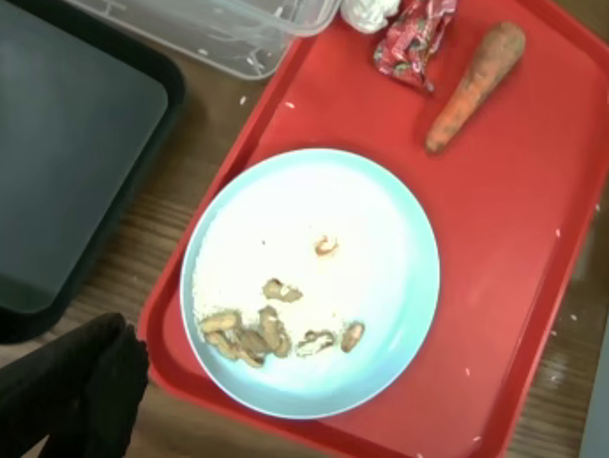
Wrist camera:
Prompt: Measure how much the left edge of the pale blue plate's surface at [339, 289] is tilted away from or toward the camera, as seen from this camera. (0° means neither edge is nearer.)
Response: toward by 18 degrees

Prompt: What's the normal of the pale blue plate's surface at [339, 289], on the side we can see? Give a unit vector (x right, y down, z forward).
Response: x=0.25, y=0.05, z=-0.97

